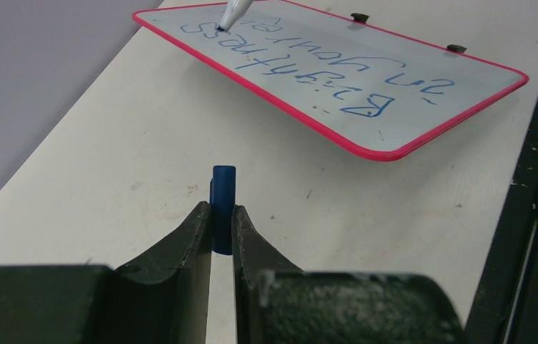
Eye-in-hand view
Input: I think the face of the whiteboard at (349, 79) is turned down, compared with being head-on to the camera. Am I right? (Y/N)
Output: N
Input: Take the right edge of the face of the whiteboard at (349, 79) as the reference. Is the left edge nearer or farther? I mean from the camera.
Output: nearer
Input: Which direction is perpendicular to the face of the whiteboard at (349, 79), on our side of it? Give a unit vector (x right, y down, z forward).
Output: [0.13, -0.77, -0.63]
